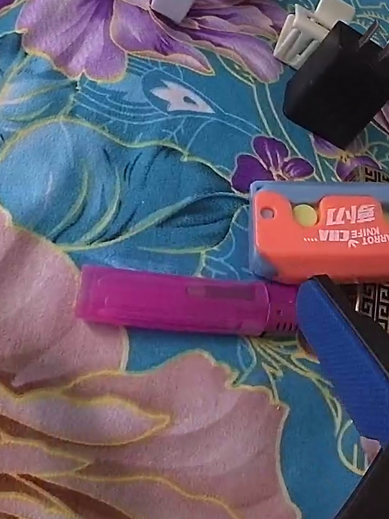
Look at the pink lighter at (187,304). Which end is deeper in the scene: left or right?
Right
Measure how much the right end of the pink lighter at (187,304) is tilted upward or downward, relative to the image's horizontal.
4° down
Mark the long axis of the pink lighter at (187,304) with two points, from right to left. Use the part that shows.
(297,309) and (77,292)
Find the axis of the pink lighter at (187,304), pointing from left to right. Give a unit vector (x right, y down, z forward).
x=0.98, y=0.10, z=0.17
